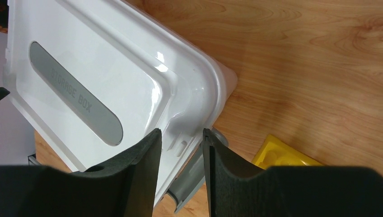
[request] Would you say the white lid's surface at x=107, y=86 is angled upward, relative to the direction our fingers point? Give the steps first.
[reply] Normal (right, down, forward): (-0.46, 0.20, -0.87)
Fingers: (0.00, -0.77, 0.64)
Result: Yes
